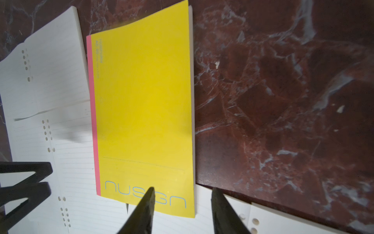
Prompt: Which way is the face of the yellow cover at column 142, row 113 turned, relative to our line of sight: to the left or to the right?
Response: Left.

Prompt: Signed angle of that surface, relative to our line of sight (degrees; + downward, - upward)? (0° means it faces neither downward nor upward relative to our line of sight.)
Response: 4

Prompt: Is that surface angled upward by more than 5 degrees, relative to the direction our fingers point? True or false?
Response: True.

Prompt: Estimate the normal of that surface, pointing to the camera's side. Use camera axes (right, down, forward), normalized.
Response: [-0.32, 0.08, -0.95]

